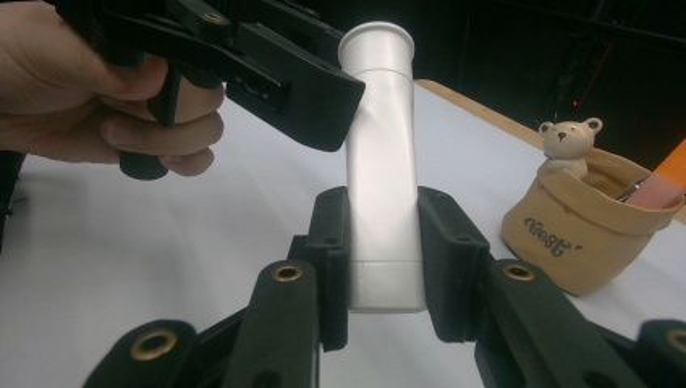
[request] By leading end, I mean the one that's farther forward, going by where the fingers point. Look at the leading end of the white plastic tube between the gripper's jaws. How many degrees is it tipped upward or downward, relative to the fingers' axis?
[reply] Upward by 49°.
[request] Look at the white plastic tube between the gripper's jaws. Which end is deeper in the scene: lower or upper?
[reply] The upper end.
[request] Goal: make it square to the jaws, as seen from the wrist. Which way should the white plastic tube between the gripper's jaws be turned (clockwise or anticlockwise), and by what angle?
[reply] Turn it anticlockwise by 4°.
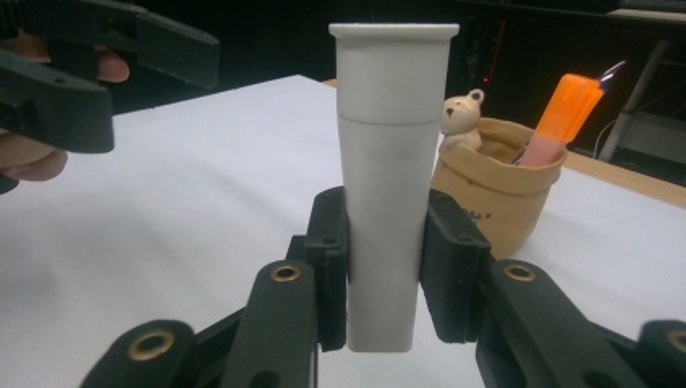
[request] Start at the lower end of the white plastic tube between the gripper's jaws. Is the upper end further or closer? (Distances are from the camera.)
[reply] Closer.
